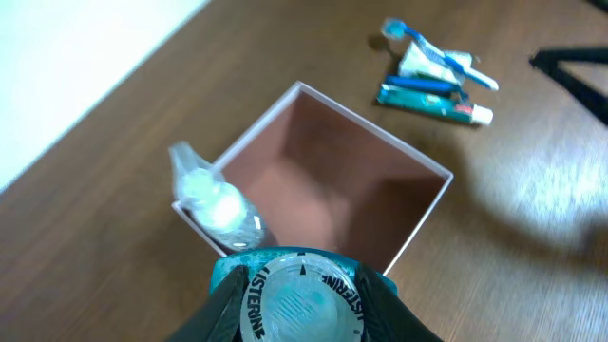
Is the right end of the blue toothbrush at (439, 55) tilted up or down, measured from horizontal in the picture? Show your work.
Ends: right (496, 90); left (385, 21)
Result: down

